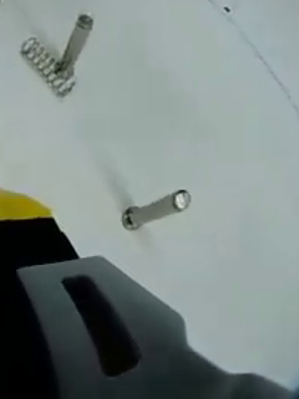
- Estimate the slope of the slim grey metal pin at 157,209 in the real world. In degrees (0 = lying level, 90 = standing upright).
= 88 degrees
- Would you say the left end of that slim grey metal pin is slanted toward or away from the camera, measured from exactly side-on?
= away
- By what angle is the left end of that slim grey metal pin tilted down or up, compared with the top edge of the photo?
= 20 degrees down
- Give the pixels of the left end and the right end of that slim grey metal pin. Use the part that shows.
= 122,221 and 190,196
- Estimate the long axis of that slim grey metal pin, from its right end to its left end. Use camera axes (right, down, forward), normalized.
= (-0.53, 0.19, 0.83)
